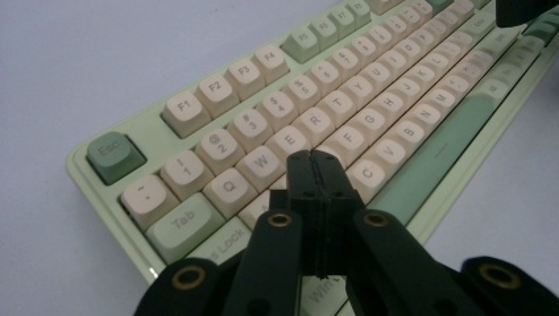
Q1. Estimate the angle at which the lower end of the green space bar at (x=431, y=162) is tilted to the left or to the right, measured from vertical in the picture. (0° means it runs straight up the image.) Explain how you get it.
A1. Ends: lower (x=383, y=220); upper (x=485, y=95)
Result: To the left by 39 deg.

